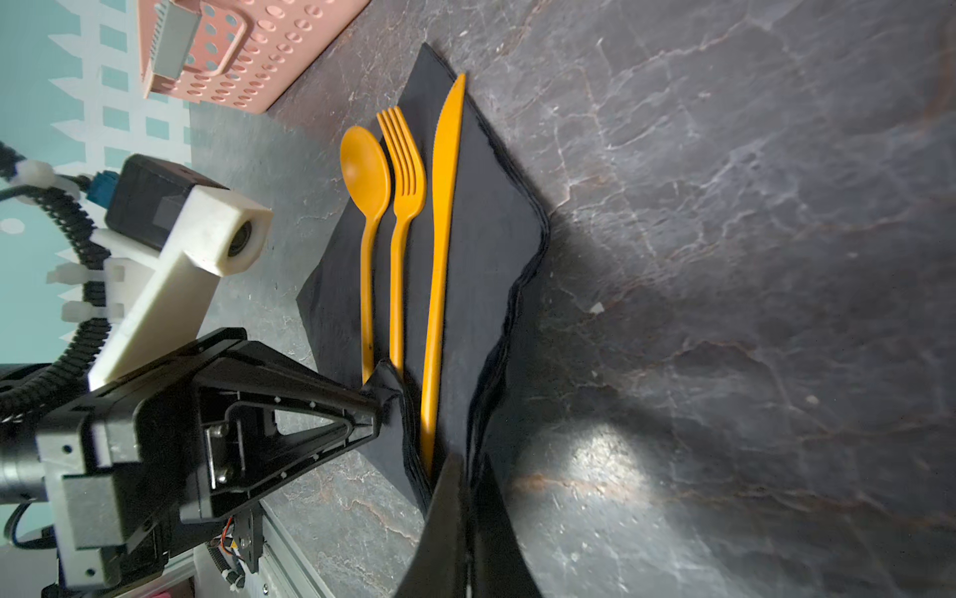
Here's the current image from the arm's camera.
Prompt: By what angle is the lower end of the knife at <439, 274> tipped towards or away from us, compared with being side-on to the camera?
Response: Away by 4 degrees.

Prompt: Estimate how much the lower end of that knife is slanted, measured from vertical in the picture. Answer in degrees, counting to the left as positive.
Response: 4

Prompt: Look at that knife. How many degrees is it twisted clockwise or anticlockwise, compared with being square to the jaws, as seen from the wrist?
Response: Clockwise by 5 degrees.

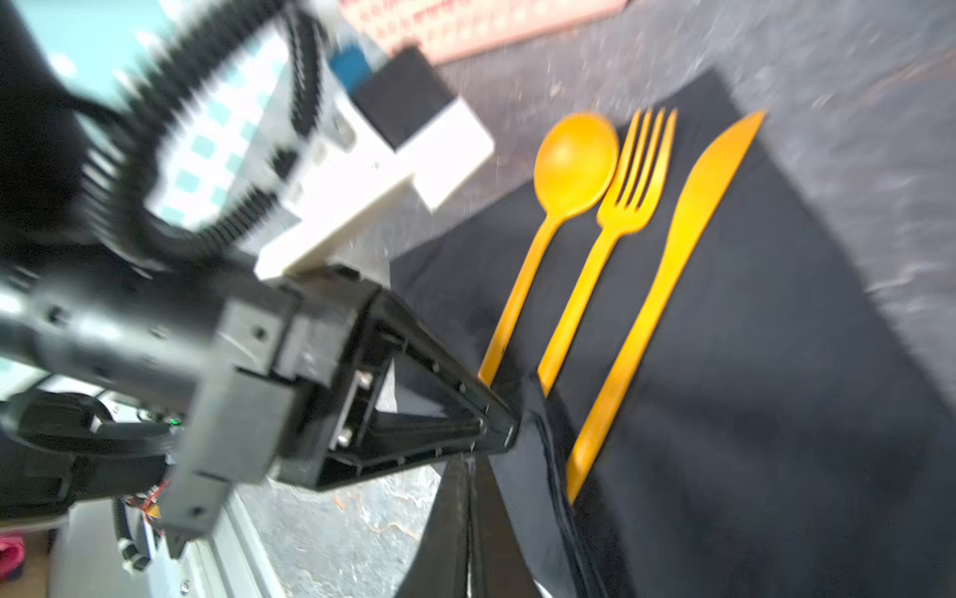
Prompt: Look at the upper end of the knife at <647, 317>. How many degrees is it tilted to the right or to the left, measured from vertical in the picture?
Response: Right by 25 degrees.

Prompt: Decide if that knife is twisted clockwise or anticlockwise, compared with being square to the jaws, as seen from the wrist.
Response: Clockwise.

